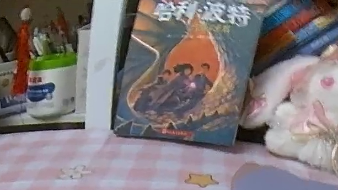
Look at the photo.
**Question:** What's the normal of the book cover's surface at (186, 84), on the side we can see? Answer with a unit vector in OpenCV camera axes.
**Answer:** [-0.35, -0.08, -0.93]

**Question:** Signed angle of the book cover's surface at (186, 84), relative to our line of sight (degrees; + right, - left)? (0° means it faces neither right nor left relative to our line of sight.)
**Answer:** -18

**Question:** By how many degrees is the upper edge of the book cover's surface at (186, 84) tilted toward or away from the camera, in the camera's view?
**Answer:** away by 7 degrees

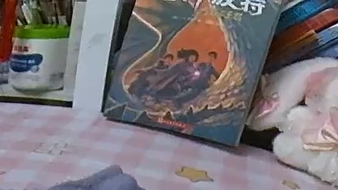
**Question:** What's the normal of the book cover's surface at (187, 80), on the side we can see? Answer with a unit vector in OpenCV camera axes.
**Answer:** [-0.36, -0.12, -0.92]

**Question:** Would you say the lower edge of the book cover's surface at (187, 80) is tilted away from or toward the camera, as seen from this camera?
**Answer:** toward

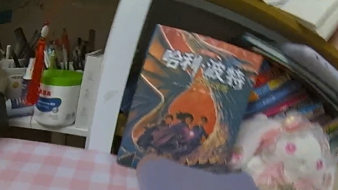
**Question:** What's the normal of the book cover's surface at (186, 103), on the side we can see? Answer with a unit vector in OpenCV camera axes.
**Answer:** [-0.08, -0.10, -0.99]

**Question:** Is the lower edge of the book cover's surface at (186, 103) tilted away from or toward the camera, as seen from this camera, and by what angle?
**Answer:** toward by 4 degrees

